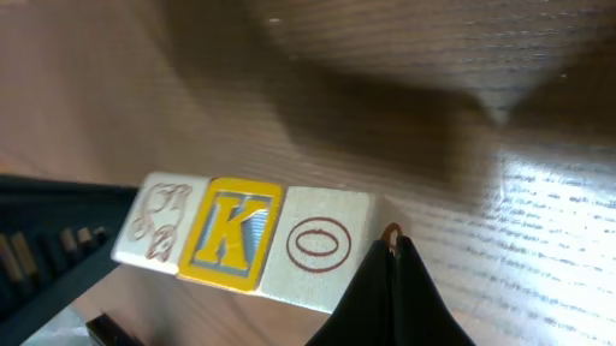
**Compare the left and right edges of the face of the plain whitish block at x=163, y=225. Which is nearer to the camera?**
right

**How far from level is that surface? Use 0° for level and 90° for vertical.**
39°

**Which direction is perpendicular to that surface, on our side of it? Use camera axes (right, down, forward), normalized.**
x=-0.52, y=-0.27, z=-0.81

